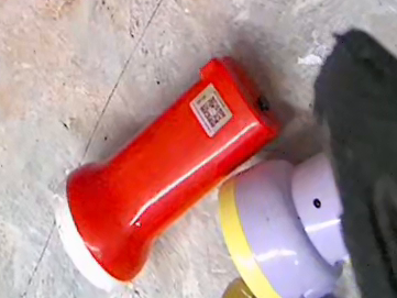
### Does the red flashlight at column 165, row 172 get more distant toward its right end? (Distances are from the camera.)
No

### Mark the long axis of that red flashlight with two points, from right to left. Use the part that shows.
column 256, row 88 and column 70, row 259

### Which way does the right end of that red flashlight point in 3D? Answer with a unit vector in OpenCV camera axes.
(0.74, -0.59, -0.31)

